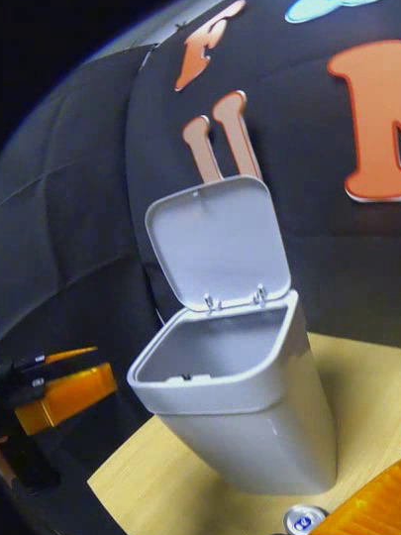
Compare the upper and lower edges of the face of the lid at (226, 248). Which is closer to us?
The upper edge.
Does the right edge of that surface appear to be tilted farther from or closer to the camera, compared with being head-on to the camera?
Closer to the camera.
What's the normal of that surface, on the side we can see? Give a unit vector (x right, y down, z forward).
[-0.35, 0.47, -0.81]
